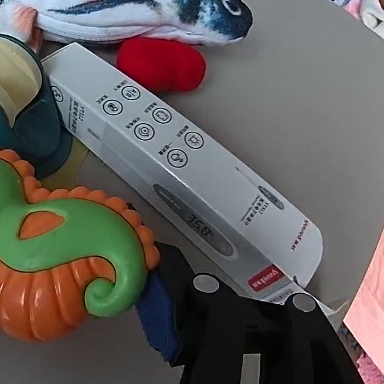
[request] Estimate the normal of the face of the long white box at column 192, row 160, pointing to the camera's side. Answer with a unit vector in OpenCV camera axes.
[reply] (0.29, -0.44, -0.85)
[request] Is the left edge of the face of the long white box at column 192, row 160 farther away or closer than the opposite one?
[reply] Closer.
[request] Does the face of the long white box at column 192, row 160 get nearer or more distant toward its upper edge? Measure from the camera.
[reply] More distant.
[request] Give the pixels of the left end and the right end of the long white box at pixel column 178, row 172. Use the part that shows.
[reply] column 43, row 59 and column 302, row 290
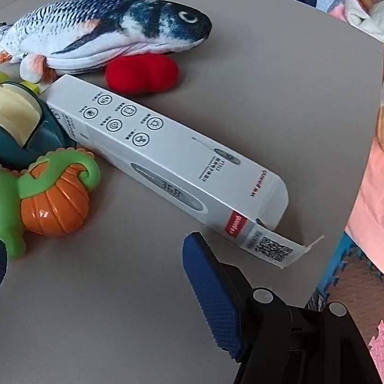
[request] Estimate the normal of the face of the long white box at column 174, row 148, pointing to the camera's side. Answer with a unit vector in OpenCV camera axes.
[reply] (0.04, -0.45, -0.89)
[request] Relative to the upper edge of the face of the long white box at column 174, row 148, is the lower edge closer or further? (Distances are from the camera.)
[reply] Closer.
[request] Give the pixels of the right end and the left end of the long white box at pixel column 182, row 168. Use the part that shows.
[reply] column 310, row 257 and column 47, row 87
